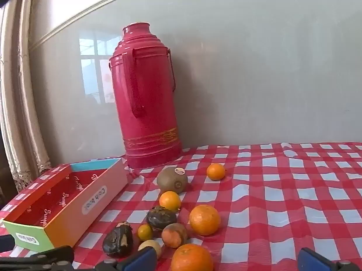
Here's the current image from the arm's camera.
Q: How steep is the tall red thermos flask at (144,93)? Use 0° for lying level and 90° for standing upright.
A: 88 degrees
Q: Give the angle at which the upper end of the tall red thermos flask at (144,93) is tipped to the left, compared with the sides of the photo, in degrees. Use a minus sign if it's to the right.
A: 7
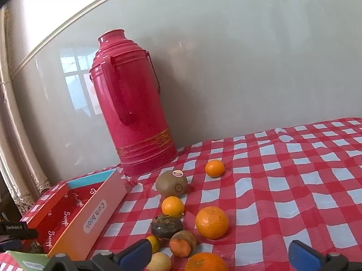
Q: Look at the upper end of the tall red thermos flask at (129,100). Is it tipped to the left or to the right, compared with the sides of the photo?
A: Left
